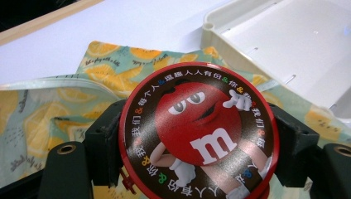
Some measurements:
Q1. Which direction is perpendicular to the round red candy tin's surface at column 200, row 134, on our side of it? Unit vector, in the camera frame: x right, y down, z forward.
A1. [0.05, -0.40, -0.91]

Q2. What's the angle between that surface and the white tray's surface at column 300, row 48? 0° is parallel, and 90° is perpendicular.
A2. 8 degrees.

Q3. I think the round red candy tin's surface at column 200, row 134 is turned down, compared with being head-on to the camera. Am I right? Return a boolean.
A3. False

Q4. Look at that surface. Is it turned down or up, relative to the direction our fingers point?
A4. Up.

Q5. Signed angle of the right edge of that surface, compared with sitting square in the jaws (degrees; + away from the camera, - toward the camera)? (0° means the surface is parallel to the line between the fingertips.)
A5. 3

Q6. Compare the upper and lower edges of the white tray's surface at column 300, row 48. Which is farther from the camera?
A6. The upper edge.

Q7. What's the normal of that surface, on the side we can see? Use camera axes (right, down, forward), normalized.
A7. [-0.03, -0.51, -0.86]

